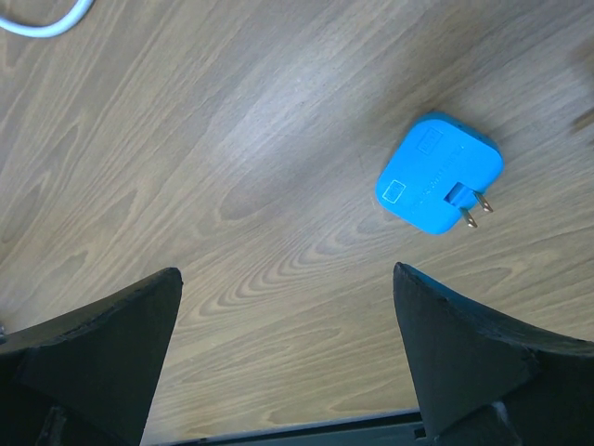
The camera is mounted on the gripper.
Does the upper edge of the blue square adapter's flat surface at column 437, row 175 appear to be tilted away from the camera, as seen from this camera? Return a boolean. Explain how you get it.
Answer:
Normal (right, down, forward): x=-0.36, y=0.49, z=-0.79
Result: false
